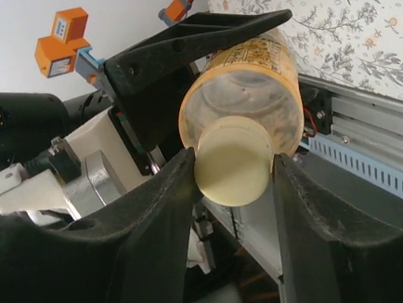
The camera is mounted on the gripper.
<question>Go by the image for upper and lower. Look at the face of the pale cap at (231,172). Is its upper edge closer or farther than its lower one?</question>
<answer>closer</answer>
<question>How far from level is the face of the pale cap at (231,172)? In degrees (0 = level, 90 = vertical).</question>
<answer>61°</answer>
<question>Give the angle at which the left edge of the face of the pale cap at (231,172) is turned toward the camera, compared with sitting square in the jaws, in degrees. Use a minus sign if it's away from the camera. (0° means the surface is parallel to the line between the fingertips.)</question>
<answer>-2</answer>
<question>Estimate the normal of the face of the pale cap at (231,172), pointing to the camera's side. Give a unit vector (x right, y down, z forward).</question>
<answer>x=-0.13, y=0.25, z=-0.96</answer>
